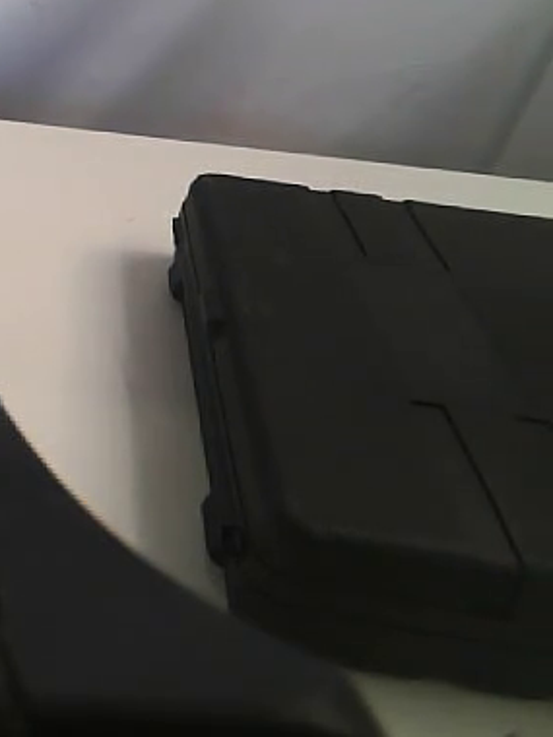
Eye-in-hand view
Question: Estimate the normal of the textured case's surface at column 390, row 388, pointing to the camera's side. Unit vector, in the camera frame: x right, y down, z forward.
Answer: [0.25, -0.79, -0.56]

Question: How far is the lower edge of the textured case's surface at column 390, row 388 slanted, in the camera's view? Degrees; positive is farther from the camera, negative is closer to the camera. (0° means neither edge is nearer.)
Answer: -55

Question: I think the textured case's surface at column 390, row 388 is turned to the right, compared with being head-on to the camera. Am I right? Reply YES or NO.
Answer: YES

